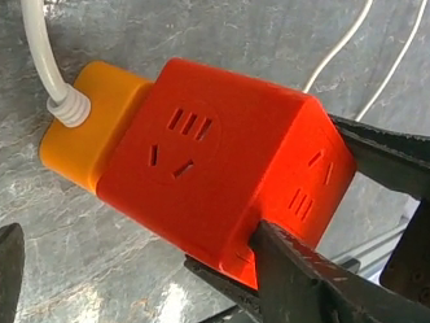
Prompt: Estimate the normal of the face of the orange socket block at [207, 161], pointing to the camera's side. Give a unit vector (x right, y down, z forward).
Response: (-0.43, -0.35, -0.83)

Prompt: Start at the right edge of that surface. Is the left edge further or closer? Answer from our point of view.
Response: Further.

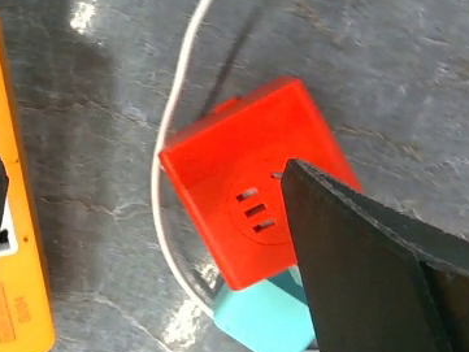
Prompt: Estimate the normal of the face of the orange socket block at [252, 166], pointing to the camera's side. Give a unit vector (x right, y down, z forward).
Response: (0.01, 0.19, -0.98)

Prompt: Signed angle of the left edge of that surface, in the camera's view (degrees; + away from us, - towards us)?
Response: -2

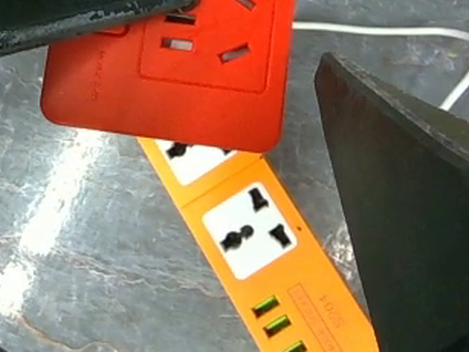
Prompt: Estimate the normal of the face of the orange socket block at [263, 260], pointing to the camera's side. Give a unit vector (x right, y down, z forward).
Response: (-0.06, 0.08, -0.99)

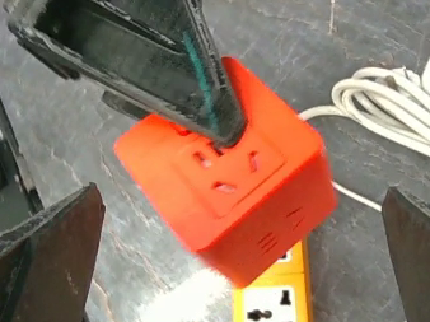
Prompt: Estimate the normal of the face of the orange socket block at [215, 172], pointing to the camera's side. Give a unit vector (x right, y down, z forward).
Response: (-0.30, -0.38, -0.87)

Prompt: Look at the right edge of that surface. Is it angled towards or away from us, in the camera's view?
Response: Towards us.

